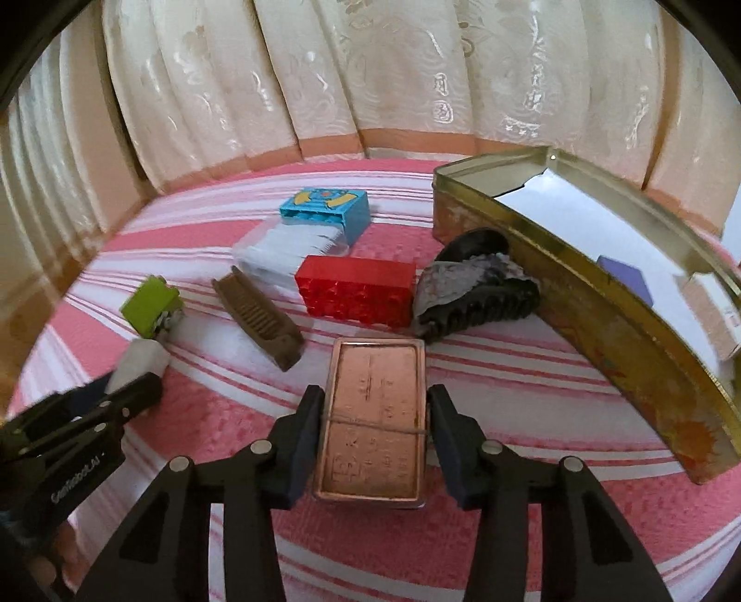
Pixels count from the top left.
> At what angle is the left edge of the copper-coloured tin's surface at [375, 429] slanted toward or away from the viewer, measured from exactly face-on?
3 degrees away.
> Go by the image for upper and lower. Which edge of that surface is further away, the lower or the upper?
Upper.
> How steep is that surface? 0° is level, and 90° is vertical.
3 degrees.
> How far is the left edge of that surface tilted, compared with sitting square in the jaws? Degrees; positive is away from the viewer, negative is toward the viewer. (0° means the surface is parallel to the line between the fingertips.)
4
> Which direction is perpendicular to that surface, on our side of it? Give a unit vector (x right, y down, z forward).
(-0.07, -0.66, -0.75)
